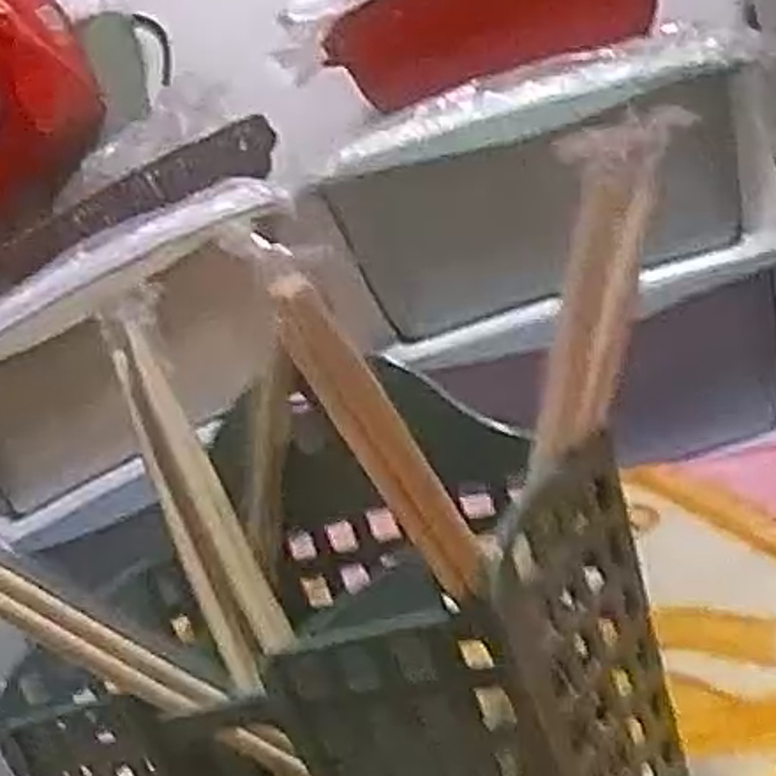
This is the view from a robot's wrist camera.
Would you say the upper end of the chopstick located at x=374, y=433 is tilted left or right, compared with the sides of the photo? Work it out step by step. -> Ends: upper x=275, y=275; lower x=477, y=592
Result: Left
